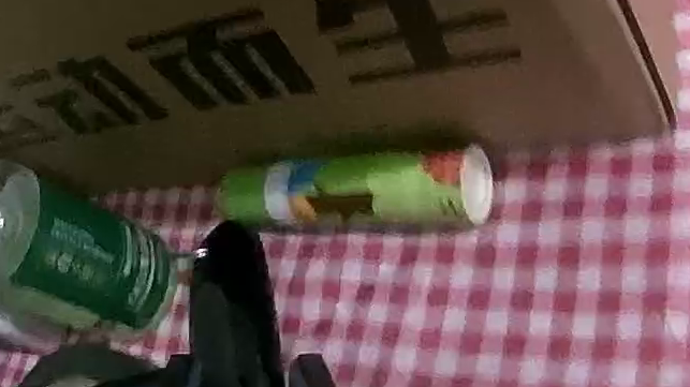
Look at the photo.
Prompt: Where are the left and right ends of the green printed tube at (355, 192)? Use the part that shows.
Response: (214, 197) and (495, 186)

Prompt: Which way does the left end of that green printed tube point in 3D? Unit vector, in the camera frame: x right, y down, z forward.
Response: x=-0.83, y=0.03, z=0.55

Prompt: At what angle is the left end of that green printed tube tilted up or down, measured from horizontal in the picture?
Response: Down by 2°.

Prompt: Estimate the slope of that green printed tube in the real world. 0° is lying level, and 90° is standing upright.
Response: 1°.

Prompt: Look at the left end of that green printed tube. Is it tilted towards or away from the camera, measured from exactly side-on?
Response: Away.

